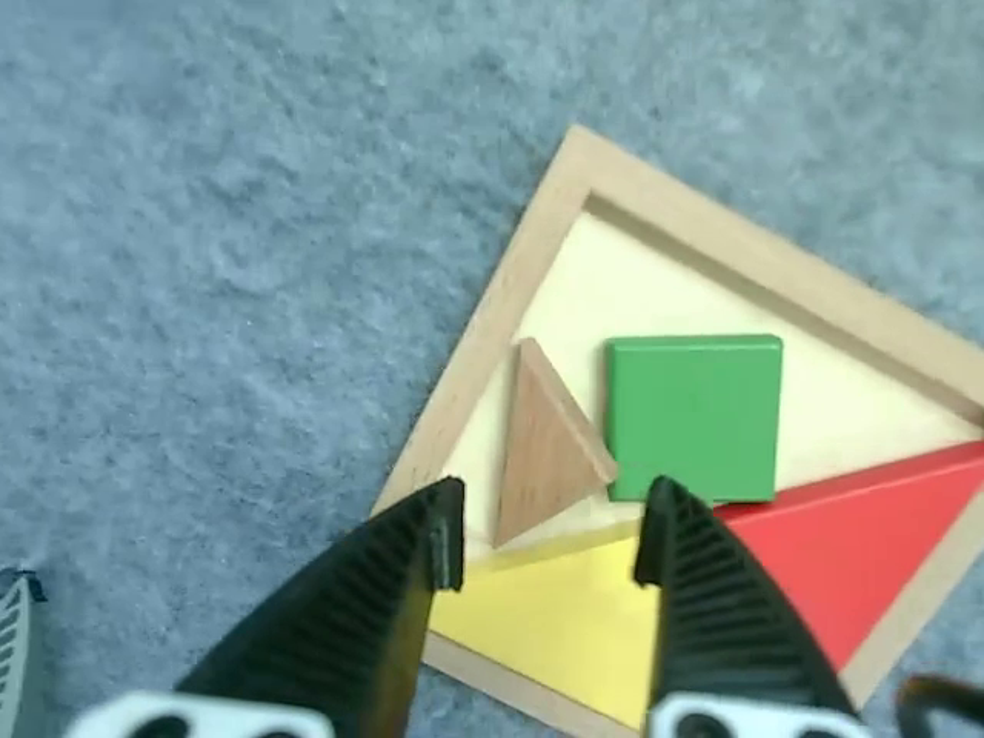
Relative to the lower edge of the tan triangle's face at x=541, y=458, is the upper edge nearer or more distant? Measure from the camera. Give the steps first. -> Normal (right, down, forward): x=-0.64, y=0.16, z=-0.76
Result: nearer
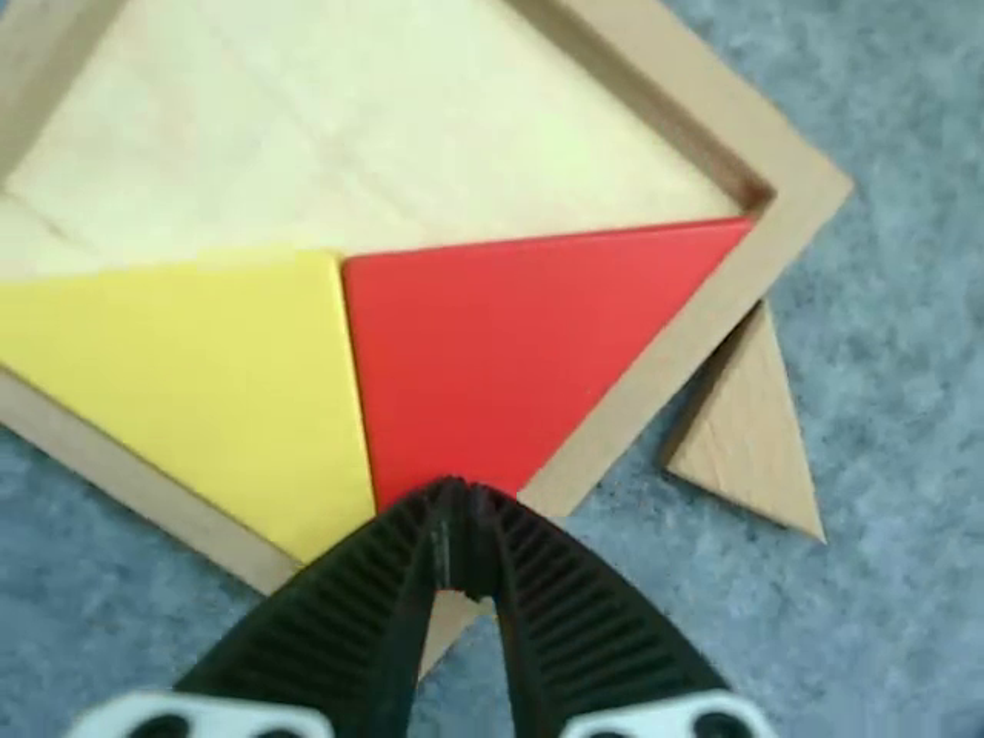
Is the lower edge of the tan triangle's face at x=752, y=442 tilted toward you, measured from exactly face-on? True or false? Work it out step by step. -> Normal (right, down, forward): x=0.04, y=0.19, z=-0.98
Result: false
